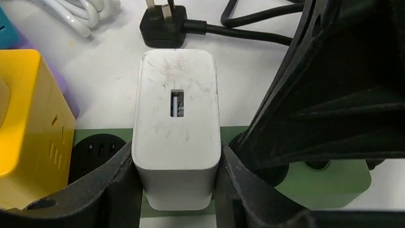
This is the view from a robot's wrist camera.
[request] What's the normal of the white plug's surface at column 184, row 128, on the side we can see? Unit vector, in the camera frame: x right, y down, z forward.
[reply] x=0.06, y=-0.54, z=-0.84
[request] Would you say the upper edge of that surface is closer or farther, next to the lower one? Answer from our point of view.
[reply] Farther.
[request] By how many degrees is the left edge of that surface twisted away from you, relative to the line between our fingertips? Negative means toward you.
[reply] -2
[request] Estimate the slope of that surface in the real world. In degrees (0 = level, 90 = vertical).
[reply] 1 degree.
